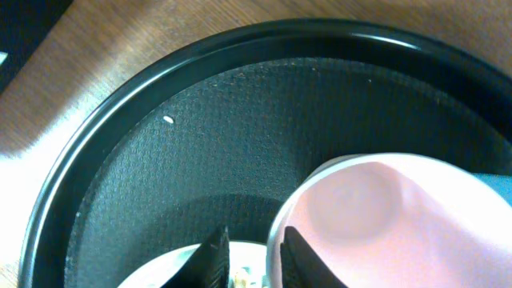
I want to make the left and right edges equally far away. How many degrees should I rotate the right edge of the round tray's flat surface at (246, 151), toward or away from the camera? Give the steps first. Normal (right, down, forward): [-0.05, 0.09, -1.00]
Result: turn it away from the camera by 5°
